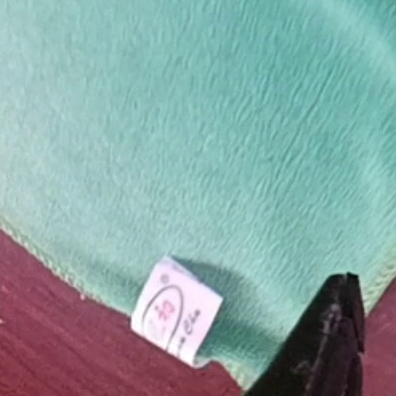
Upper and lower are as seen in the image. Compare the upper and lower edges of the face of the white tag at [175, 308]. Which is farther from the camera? lower
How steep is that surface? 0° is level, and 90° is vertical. 19 deg
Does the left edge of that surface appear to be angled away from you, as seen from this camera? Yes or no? yes
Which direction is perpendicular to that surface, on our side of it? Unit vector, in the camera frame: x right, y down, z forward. [-0.38, 0.10, -0.92]
